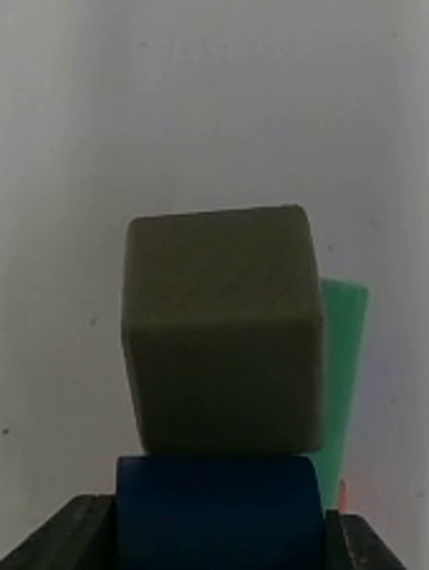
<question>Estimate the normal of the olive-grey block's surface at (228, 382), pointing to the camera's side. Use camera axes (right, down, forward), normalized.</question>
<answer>[0.00, 0.54, -0.84]</answer>
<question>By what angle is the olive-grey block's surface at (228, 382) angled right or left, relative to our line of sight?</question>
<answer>1 degree right</answer>
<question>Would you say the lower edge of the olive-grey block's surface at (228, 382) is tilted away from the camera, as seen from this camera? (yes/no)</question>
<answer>yes</answer>
